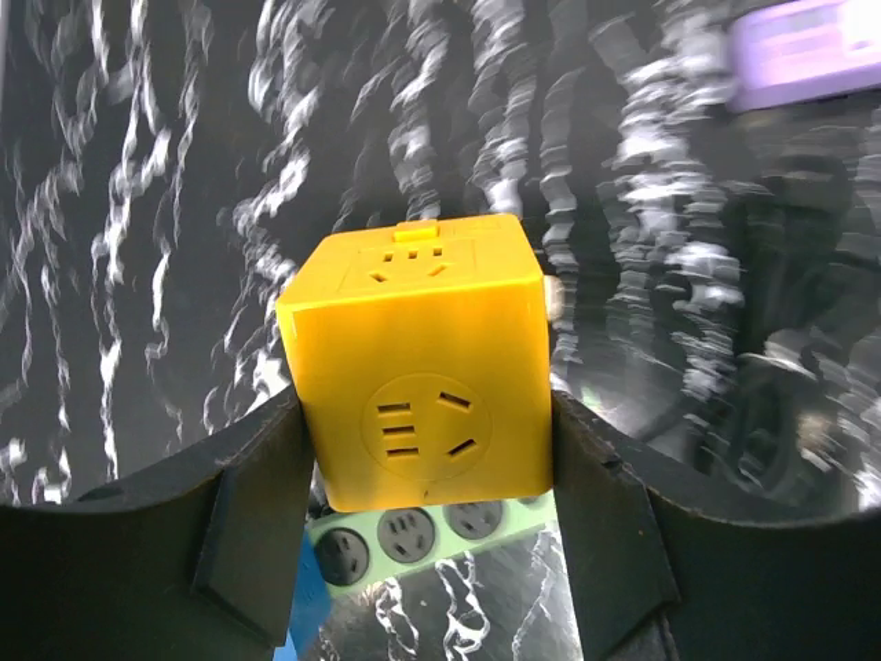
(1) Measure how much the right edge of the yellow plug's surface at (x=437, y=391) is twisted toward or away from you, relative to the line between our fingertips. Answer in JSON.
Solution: {"direction": "none", "degrees": 0}
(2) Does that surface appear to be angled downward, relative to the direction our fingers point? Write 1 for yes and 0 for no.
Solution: 0
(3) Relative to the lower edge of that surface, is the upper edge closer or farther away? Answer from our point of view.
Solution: closer
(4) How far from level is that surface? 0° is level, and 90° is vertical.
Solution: 24°
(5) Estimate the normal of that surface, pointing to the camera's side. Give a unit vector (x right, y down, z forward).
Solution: (0.00, 0.33, -0.94)
